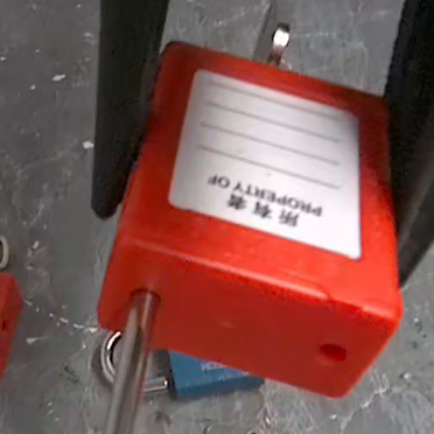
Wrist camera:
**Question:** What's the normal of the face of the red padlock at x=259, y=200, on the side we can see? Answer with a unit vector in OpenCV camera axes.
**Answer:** (0.25, -0.57, -0.79)

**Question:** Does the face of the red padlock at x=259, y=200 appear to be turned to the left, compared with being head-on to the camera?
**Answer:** no

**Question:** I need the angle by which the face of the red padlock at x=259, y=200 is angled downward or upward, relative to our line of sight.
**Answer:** upward by 37 degrees

